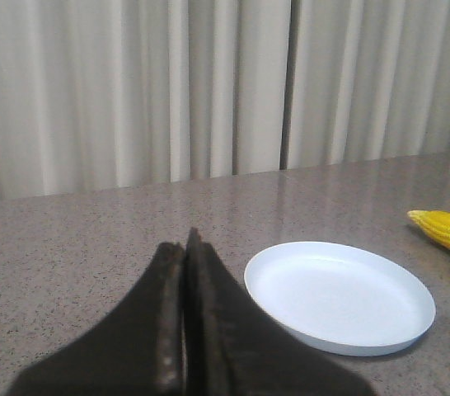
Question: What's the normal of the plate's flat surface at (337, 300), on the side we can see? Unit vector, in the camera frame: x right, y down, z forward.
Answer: x=0.02, y=-0.92, z=-0.39

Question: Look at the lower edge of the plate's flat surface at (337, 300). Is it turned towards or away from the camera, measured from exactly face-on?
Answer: towards

